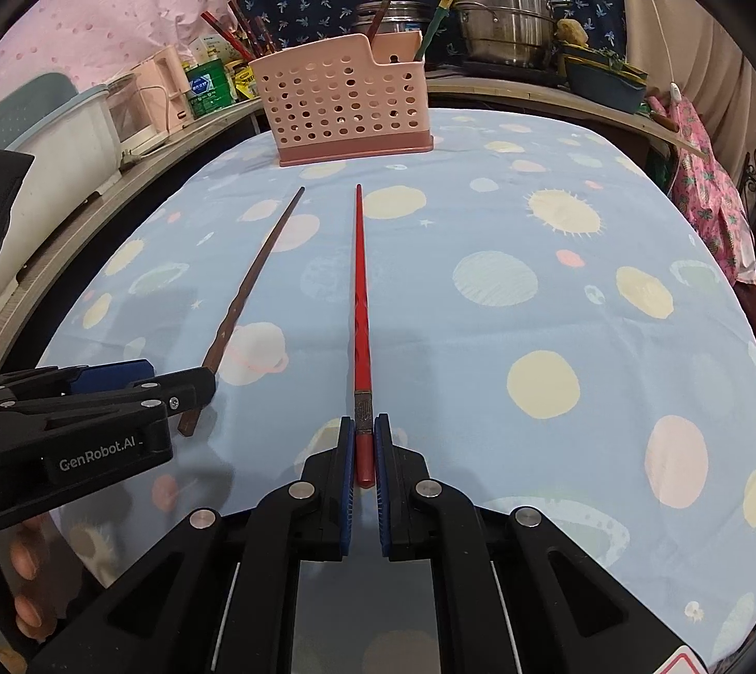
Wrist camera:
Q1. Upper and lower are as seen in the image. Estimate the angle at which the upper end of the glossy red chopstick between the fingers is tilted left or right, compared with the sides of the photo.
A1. 1 degree left.

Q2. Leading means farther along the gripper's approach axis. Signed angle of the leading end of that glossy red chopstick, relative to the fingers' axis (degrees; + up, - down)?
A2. 37

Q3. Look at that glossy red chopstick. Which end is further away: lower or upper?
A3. Upper.

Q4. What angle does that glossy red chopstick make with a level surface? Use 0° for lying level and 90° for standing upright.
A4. 2 degrees.

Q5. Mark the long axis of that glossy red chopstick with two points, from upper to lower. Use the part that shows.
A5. (x=358, y=184) and (x=365, y=488)

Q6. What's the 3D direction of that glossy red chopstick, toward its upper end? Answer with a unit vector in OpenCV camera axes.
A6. [-0.05, -0.76, 0.64]

